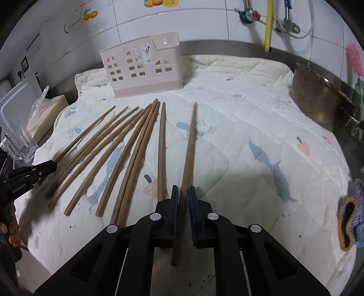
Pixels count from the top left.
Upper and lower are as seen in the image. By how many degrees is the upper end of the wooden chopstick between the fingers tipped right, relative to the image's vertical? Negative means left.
8

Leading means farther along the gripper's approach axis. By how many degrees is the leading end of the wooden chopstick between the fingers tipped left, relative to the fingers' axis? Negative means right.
-9

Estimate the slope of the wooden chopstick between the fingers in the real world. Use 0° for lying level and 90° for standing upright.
0 deg

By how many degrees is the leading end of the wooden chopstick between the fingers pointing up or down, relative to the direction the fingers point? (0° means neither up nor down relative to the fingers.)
Up by 34 deg

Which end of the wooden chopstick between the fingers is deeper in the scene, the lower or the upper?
Upper

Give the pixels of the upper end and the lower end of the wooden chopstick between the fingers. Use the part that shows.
196,102 and 174,266

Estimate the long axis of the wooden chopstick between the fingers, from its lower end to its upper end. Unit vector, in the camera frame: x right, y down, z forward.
x=0.13, y=-0.72, z=0.68

